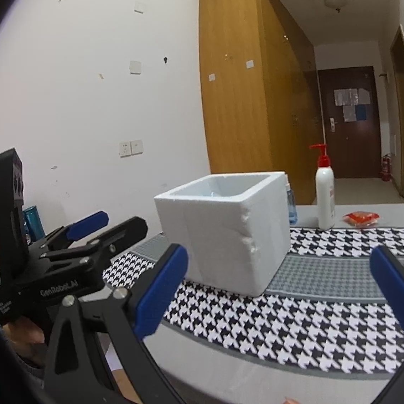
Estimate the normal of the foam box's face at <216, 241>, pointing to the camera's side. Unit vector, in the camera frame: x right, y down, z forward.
[-0.57, 0.32, -0.76]
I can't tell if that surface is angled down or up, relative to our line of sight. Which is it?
Down
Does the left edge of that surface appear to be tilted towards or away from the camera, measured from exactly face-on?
Away from the camera
